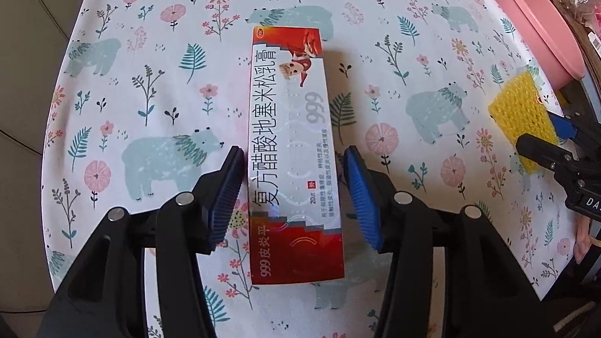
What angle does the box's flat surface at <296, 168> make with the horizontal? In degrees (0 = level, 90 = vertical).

1°

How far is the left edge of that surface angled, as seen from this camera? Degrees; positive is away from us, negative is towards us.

-6

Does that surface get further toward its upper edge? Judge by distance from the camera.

Yes

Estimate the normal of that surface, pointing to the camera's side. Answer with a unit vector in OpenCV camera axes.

x=0.12, y=-0.21, z=-0.97

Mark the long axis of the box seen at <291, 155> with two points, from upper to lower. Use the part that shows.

<282, 25> and <303, 283>

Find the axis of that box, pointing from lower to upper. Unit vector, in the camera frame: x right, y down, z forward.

x=-0.09, y=-0.98, z=0.20

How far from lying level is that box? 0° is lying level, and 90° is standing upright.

1°

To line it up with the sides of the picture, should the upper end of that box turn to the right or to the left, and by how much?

Turn it 5° right

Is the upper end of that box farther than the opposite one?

Yes

